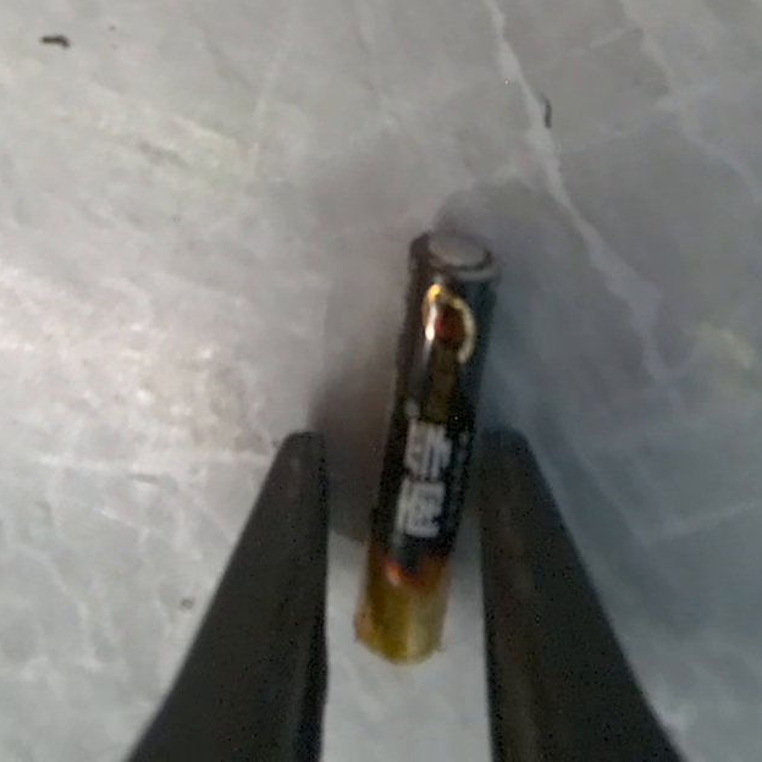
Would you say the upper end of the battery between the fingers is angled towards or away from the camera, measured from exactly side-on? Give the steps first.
Ends: upper <457, 233>; lower <397, 662>
Axis, lower to upper (right, down, forward): (0.13, -0.89, -0.44)
Result: Towards

